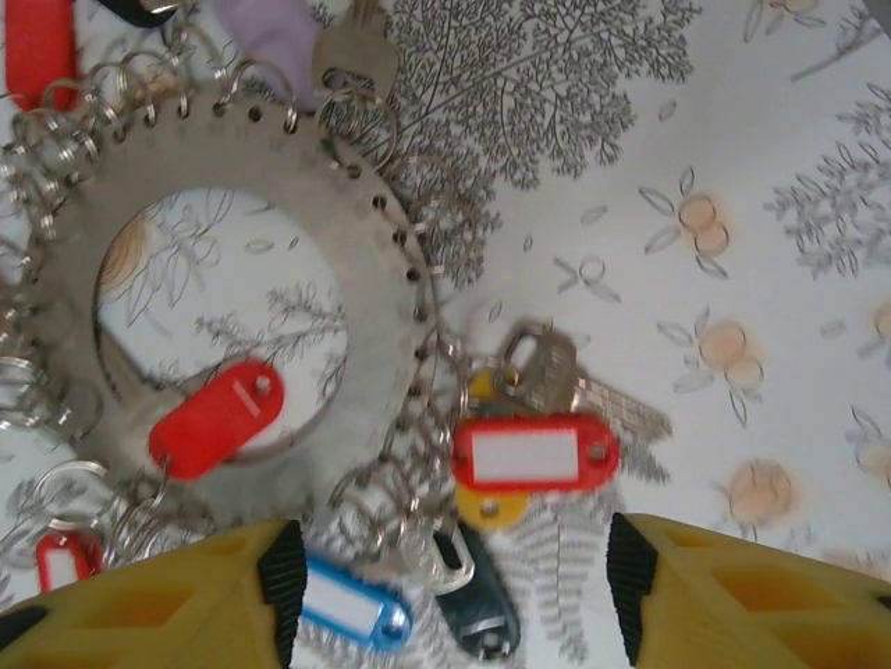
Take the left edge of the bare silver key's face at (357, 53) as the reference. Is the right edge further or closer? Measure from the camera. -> closer
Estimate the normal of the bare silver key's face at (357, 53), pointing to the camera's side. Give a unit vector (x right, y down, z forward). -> (-0.09, 0.19, -0.98)
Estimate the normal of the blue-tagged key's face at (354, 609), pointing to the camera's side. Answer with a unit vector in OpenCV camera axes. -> (-0.13, 0.16, -0.98)
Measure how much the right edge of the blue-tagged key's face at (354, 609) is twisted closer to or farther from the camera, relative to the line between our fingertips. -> 7 deg closer to the camera
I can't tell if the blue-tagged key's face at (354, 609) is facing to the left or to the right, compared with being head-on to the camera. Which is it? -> to the left
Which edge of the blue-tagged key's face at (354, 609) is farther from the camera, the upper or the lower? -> the lower edge
